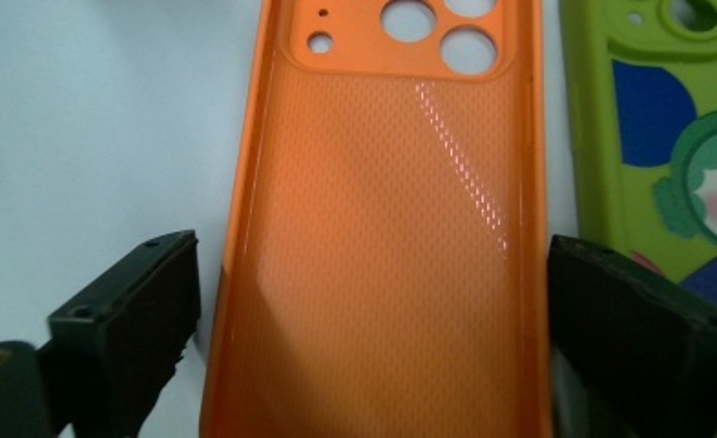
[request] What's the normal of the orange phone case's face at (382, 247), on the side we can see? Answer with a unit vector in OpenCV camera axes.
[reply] (0.02, -0.23, -0.97)
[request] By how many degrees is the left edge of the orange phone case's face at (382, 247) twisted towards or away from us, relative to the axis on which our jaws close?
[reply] away from us by 3°
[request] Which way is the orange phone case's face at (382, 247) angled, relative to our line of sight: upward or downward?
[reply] upward
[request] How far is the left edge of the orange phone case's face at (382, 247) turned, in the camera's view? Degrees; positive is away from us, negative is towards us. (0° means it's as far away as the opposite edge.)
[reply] -5
